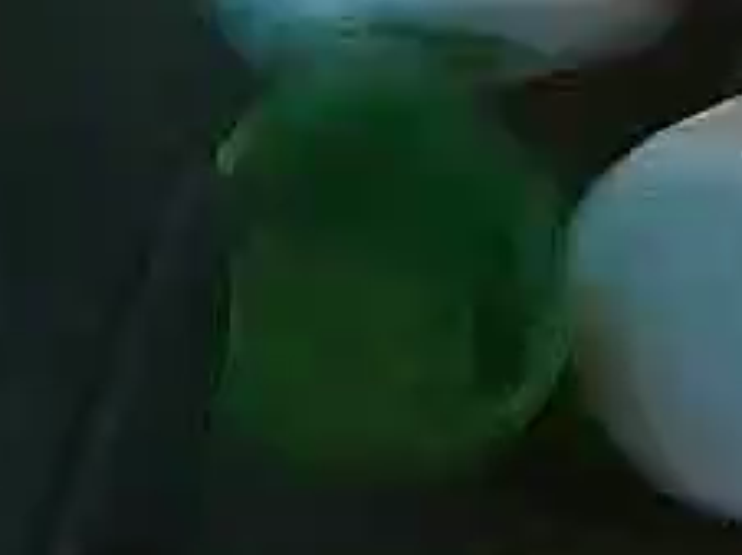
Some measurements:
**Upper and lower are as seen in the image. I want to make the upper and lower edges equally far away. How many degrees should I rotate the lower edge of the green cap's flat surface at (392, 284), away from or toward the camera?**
Turn it 4 deg toward the camera.

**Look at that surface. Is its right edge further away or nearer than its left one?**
Further away.

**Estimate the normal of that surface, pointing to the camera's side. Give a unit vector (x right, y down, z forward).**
(0.14, 0.07, -0.99)

